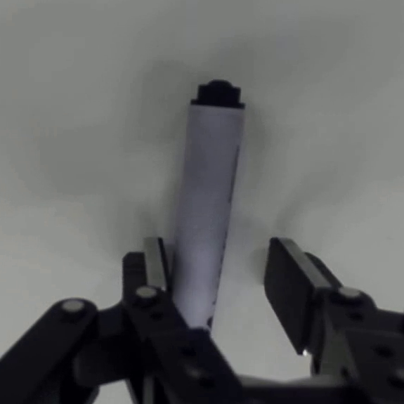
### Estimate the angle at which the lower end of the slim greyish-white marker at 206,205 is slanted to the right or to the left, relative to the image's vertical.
7 degrees left.

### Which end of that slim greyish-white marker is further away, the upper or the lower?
Lower.

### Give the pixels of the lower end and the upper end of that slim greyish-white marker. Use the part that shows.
190,327 and 221,80

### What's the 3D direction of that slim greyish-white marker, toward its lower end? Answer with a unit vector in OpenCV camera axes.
(-0.11, 0.97, 0.21)

